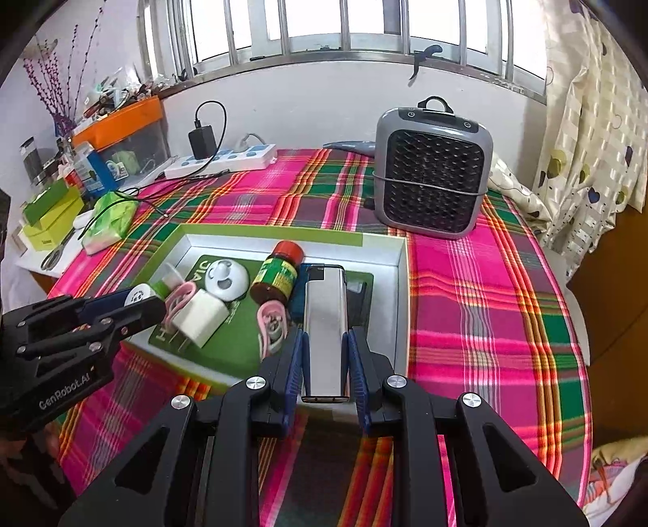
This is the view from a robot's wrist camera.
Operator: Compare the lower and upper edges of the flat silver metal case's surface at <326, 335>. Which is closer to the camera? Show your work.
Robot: Normal (right, down, forward): [-0.04, -0.57, -0.82]
Result: Lower.
